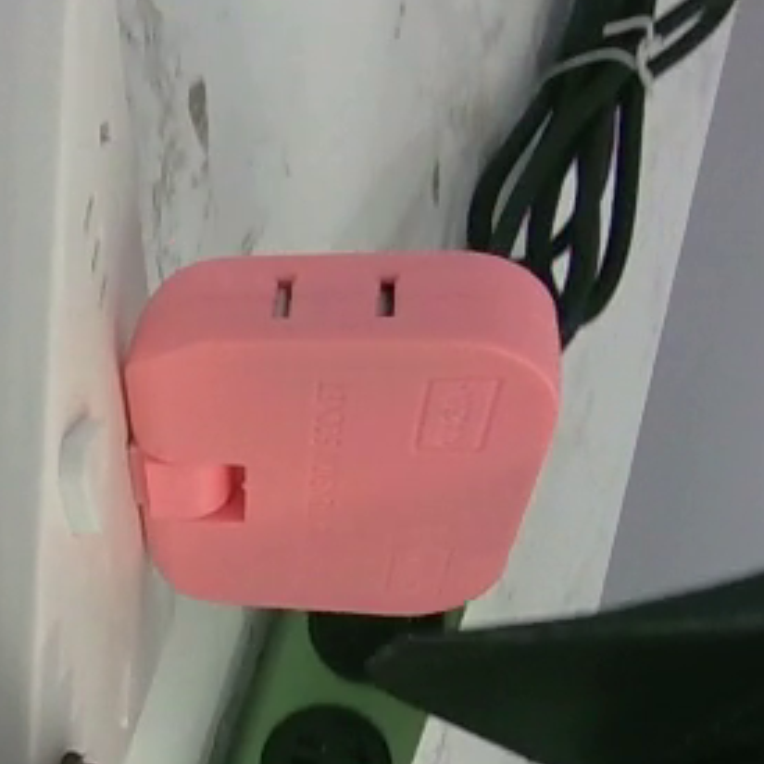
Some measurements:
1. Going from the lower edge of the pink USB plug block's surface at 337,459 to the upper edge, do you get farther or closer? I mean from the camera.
closer
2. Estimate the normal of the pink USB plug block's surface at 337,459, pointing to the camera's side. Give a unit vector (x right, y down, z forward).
(0.01, 0.65, -0.76)
